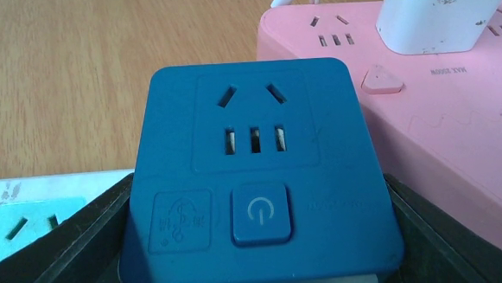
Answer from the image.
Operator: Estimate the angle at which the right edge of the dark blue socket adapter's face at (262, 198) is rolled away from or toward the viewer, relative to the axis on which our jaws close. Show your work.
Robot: Normal (right, down, forward): x=0.00, y=-0.49, z=-0.87
Line between the fingertips: x=1.00, y=0.00, z=-0.03
Result: Away by 1°.
